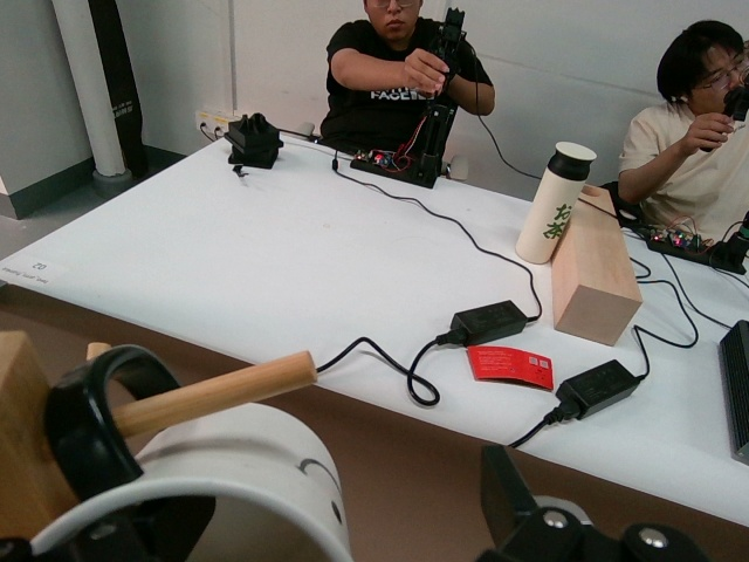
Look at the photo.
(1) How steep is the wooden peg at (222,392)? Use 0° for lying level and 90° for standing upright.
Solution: 21°.
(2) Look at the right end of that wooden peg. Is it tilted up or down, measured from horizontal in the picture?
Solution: Up.
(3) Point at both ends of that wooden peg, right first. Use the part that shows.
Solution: (315,365) and (115,424)
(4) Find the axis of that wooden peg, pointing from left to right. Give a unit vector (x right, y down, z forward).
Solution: x=0.96, y=-0.29, z=0.01
